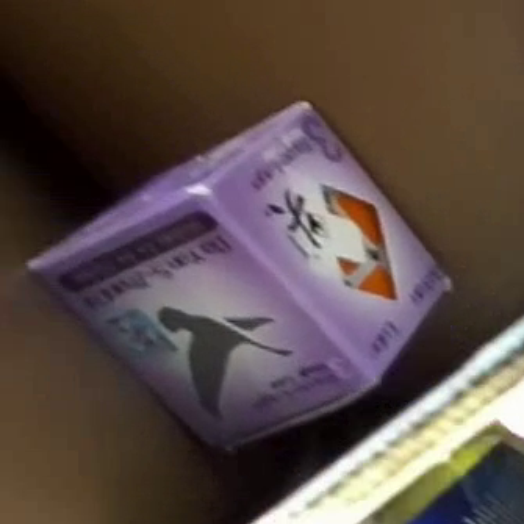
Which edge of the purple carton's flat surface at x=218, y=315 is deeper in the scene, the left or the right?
Left
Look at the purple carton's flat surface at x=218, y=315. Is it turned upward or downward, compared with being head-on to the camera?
Down
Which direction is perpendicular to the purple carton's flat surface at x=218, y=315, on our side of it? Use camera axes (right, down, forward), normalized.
[-0.43, 0.46, -0.77]
